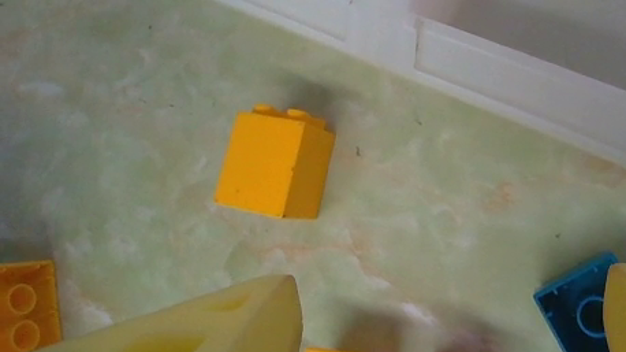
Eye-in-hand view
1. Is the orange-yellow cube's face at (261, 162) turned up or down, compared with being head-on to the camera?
Up
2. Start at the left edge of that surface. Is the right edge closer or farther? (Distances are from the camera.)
Closer
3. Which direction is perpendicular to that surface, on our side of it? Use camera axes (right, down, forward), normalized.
x=-0.42, y=-0.09, z=-0.90
